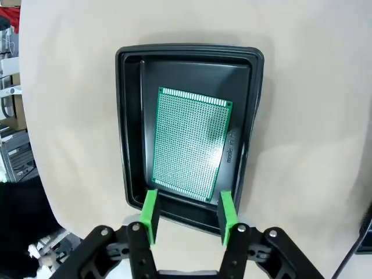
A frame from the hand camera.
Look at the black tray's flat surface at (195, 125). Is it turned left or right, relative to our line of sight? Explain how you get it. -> Normal (right, down, forward): [-0.38, 0.32, -0.87]
Result: Left.
